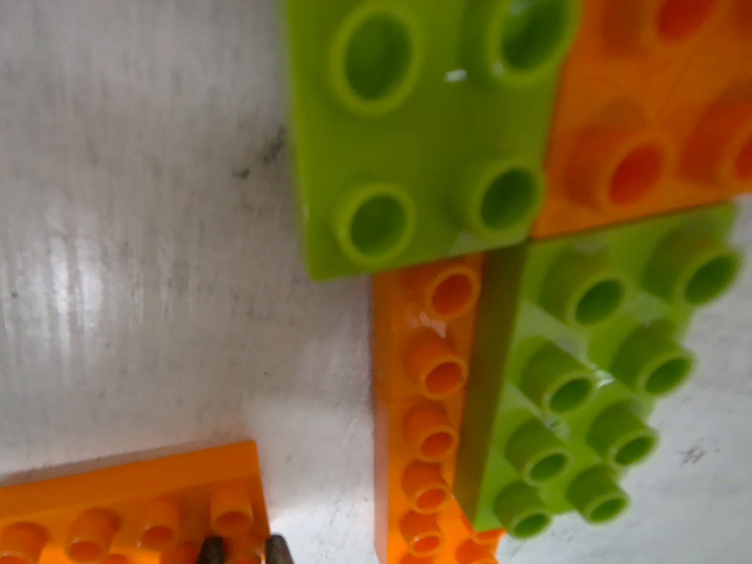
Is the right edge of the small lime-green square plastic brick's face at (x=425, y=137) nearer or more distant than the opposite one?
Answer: more distant
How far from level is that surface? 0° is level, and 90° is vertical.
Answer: 1°
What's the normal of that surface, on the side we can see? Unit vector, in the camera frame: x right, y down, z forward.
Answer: x=0.40, y=0.35, z=-0.85
